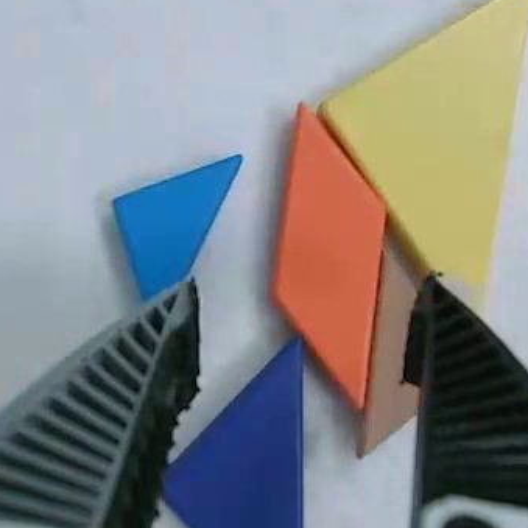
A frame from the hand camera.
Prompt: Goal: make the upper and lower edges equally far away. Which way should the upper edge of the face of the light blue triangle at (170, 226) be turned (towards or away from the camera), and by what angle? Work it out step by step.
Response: Normal (right, down, forward): x=0.10, y=-0.06, z=-0.99
Result: turn it 6 degrees towards the camera

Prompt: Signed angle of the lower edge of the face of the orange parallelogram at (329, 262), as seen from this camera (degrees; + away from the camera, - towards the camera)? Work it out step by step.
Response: Normal (right, down, forward): x=0.06, y=-0.07, z=-1.00
Result: -4

